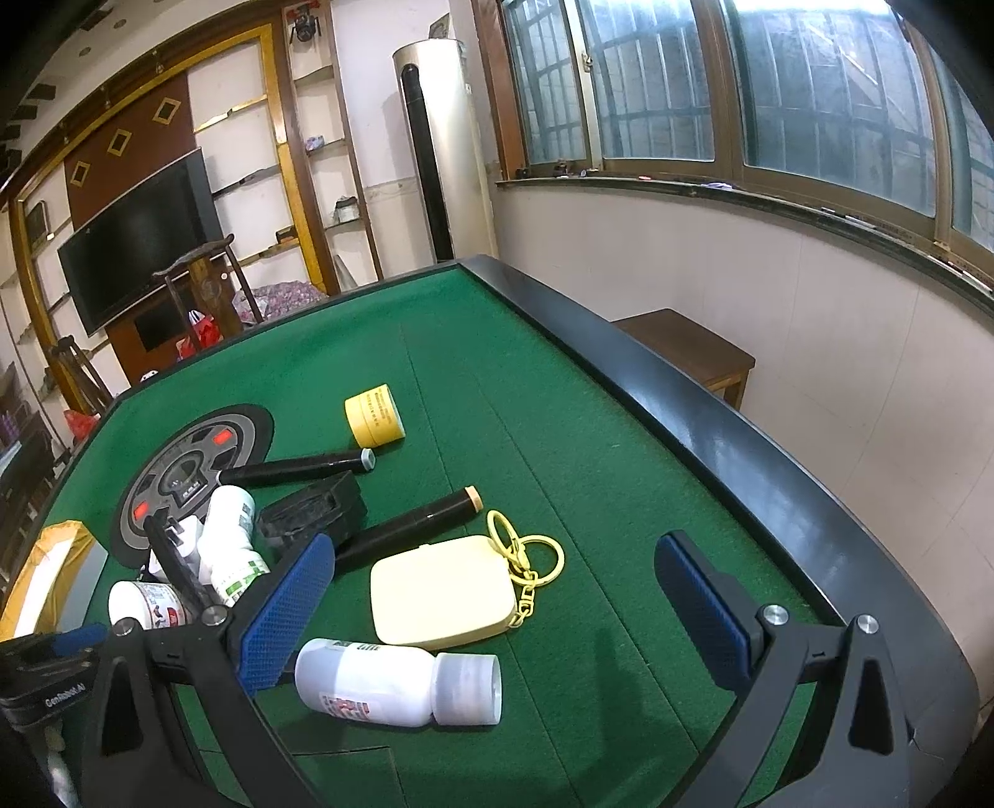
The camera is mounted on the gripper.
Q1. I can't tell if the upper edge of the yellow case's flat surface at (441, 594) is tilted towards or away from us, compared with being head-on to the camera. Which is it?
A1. Away

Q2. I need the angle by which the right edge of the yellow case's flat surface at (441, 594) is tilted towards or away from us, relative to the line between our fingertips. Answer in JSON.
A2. {"direction": "towards", "degrees": 7}

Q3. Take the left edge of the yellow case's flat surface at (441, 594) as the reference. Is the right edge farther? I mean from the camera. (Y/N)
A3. N

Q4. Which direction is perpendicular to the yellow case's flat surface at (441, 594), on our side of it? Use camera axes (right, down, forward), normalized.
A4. [-0.12, -0.75, -0.65]

